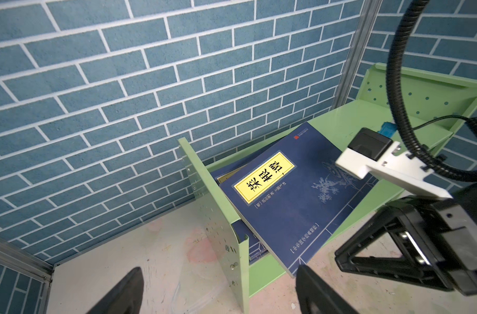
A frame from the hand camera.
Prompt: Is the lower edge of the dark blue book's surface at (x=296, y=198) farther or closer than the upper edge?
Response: Closer

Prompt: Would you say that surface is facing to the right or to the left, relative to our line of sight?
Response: Right

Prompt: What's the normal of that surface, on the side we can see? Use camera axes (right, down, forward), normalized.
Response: (0.09, -0.59, -0.80)

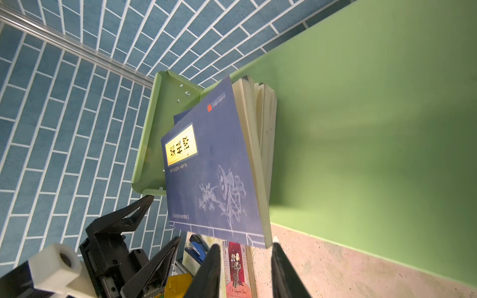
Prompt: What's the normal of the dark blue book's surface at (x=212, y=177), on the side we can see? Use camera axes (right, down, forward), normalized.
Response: (-0.71, 0.01, -0.70)

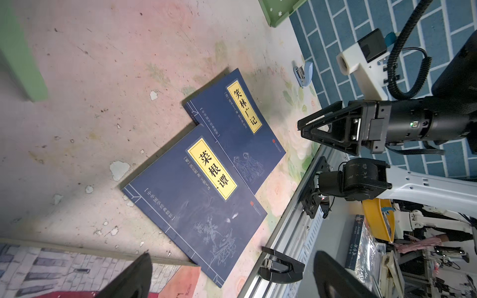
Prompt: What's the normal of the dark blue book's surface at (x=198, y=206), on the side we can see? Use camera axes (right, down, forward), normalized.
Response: (0.63, -0.18, -0.75)

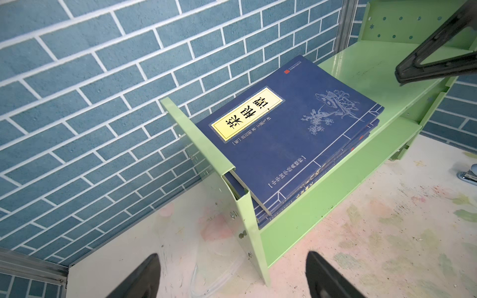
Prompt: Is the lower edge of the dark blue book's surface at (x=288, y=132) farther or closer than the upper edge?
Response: Closer

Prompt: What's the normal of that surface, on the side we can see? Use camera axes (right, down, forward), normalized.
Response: (-0.08, -0.56, -0.82)

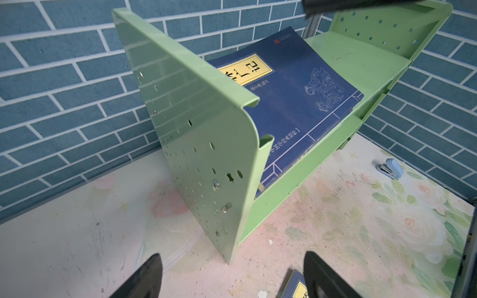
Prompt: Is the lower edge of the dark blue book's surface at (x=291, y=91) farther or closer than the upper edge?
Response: Closer

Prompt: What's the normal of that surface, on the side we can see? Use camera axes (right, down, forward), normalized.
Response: (0.17, -0.48, -0.86)

